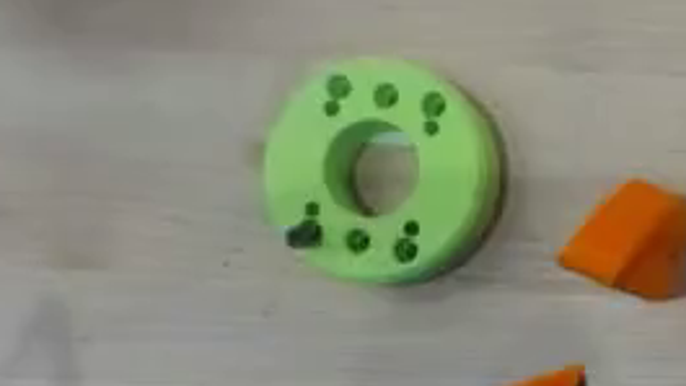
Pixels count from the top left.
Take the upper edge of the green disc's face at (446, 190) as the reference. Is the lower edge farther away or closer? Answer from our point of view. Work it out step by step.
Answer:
Normal (right, down, forward): (-0.46, -0.15, -0.87)
Result: Closer.
